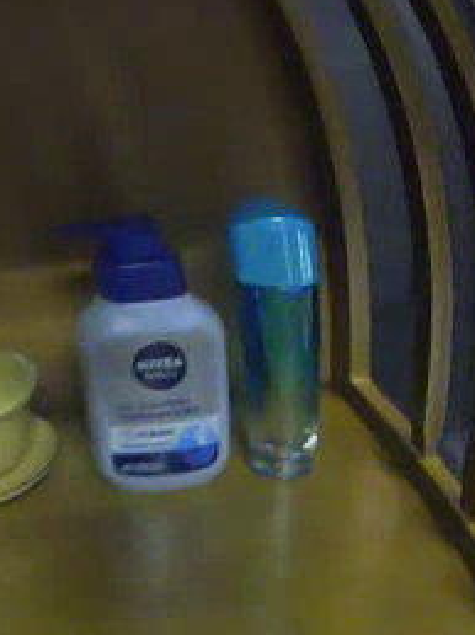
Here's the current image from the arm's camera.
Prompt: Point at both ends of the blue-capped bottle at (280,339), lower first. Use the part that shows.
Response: (275,477) and (268,204)

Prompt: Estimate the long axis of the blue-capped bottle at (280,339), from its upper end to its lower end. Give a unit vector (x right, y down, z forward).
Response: [-0.01, 0.90, 0.44]

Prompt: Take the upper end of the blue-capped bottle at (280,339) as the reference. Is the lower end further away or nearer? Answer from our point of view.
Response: Further away

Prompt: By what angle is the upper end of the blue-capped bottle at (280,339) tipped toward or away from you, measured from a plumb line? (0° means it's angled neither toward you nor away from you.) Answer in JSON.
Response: {"direction": "toward", "degrees": 2}

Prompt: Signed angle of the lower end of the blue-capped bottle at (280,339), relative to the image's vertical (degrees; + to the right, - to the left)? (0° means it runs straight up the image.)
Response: 1

